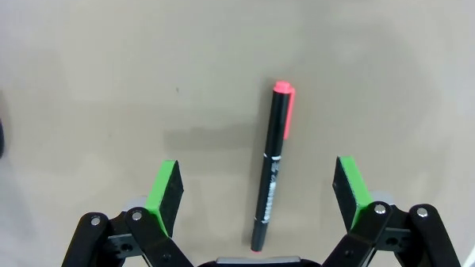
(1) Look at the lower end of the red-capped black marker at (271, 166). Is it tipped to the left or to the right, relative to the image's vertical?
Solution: left
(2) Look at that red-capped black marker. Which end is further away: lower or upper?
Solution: lower
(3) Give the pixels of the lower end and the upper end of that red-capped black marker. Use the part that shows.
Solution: (255, 251) and (284, 81)
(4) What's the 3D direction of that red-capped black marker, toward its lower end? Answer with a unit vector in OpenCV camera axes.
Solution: x=-0.11, y=0.93, z=0.35
